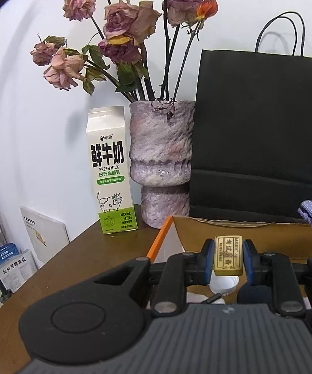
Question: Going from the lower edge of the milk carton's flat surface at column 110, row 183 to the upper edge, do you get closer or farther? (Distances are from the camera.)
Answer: closer

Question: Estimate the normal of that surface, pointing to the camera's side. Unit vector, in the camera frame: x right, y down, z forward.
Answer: (0.17, 0.31, -0.94)

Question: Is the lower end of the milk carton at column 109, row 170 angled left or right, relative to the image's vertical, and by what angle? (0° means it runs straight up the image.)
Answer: 7° right

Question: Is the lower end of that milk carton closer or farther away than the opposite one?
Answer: farther away

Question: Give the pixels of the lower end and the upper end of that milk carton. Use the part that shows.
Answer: column 120, row 232 and column 104, row 107

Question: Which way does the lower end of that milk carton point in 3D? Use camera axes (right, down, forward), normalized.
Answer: (0.09, 0.95, 0.31)

